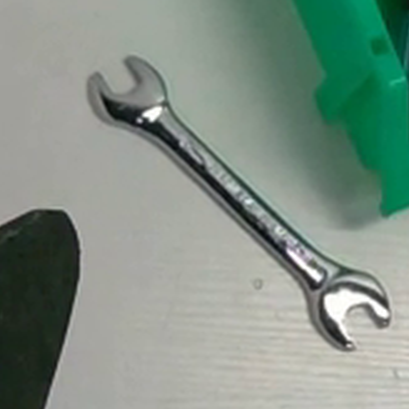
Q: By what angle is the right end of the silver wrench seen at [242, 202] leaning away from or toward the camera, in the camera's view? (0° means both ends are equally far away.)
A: Toward the camera by 1 degree
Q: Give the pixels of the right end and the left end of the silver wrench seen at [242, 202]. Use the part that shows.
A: [378, 336] and [104, 65]
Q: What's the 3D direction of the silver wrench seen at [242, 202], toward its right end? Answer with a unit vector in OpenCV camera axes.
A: (0.71, 0.71, -0.04)
